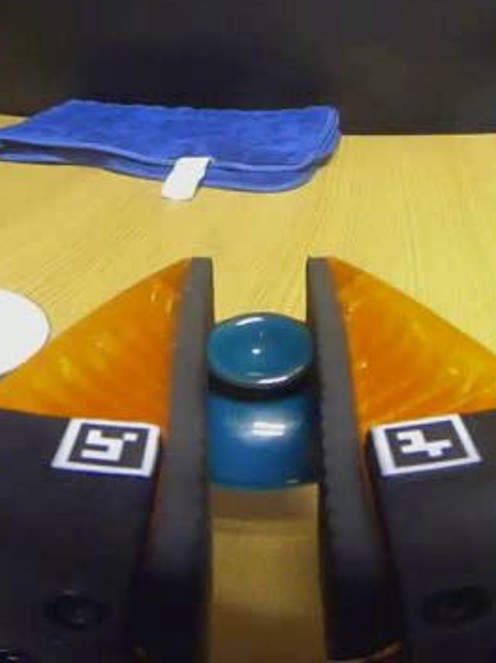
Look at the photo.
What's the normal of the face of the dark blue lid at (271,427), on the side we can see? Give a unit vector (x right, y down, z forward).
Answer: [-0.04, -0.45, -0.89]
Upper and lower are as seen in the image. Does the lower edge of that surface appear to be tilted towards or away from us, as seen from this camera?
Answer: towards
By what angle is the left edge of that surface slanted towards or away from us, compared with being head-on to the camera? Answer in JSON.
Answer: {"direction": "away", "degrees": 1}
